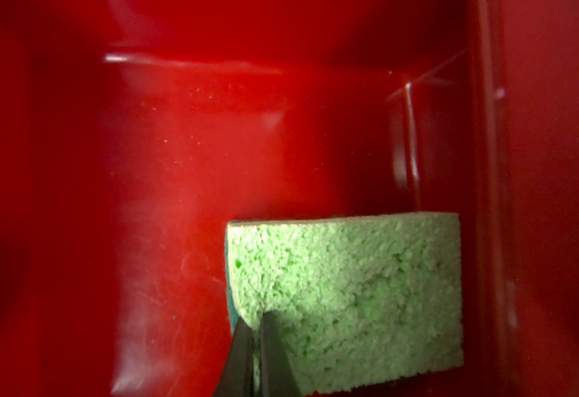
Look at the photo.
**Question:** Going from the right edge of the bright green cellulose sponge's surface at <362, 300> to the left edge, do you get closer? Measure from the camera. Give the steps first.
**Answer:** Normal (right, down, forward): [0.34, -0.05, -0.94]
Result: yes

